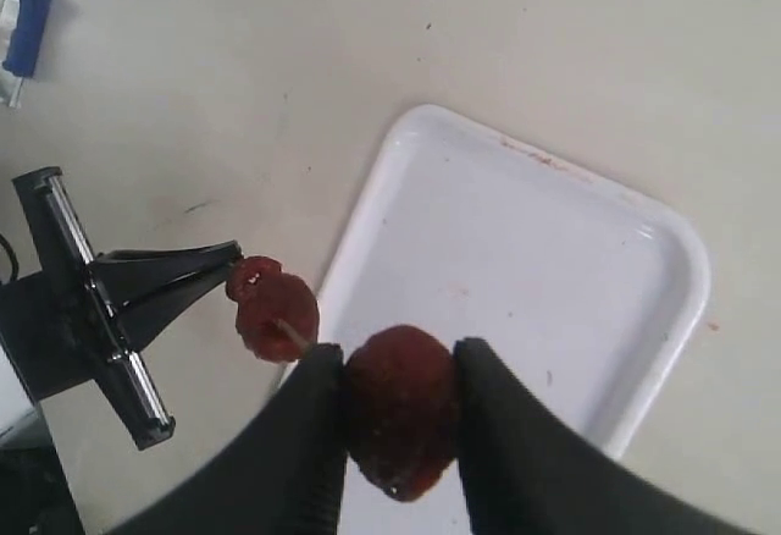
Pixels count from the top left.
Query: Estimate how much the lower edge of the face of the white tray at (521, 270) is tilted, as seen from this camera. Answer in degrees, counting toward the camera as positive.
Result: 6
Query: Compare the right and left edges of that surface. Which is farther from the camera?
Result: left
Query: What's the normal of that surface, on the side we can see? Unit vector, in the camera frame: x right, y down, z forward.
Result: (-0.71, -0.10, -0.70)
